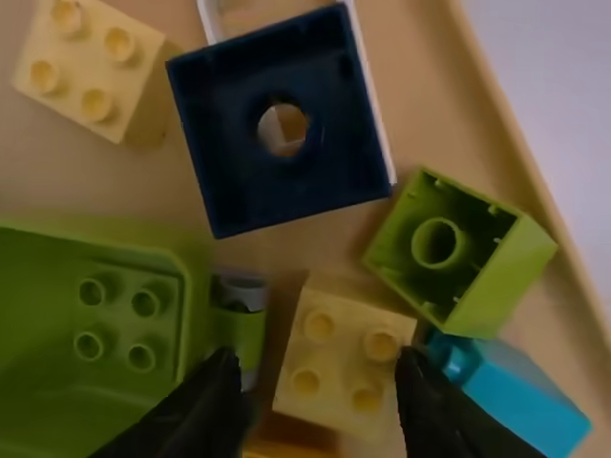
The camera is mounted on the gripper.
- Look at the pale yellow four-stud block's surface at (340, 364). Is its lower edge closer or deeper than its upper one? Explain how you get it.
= Normal (right, down, forward): x=-0.20, y=0.11, z=-0.97
Result: deeper
